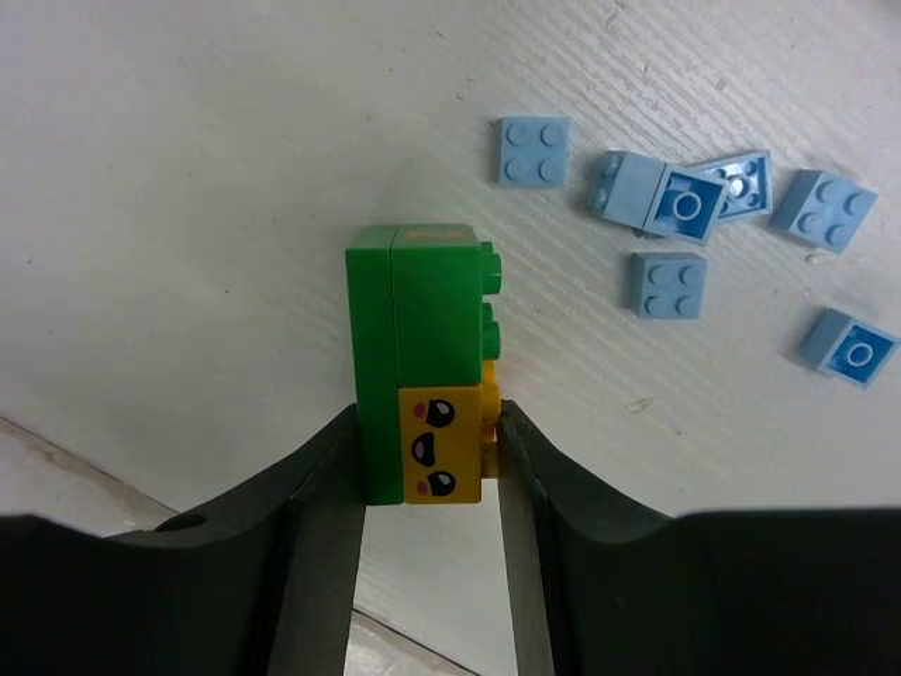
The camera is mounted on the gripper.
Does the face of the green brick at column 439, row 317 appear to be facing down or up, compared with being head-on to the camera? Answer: down
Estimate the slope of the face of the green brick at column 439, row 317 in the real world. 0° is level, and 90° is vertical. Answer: 5 degrees
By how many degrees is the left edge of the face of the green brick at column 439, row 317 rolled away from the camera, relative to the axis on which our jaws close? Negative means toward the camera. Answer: -3
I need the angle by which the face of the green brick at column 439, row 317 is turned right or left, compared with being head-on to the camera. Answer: 2 degrees right
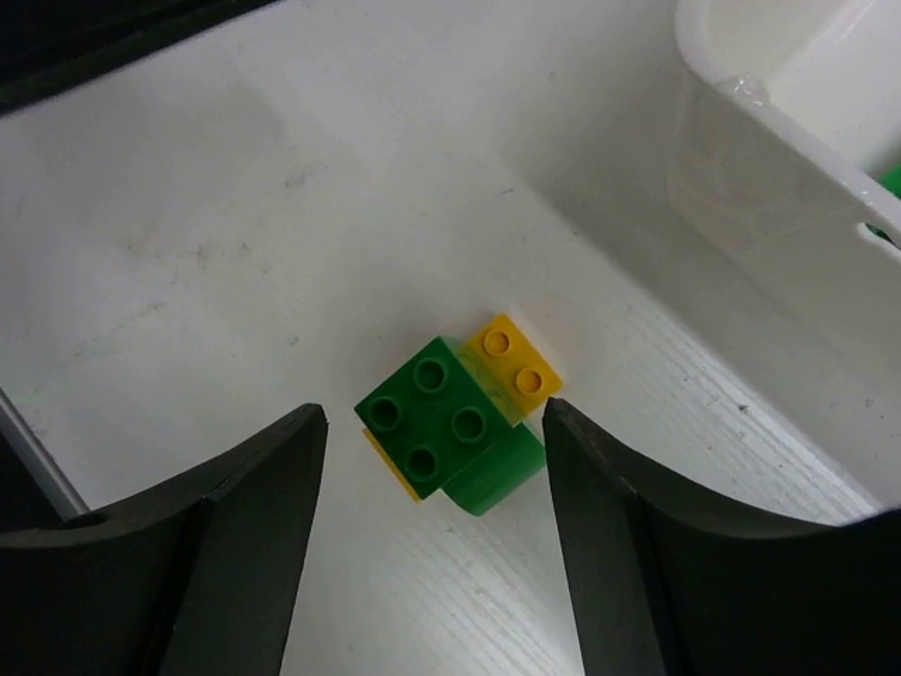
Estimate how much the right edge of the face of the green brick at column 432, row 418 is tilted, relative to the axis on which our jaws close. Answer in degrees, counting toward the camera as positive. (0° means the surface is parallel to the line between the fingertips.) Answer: 12
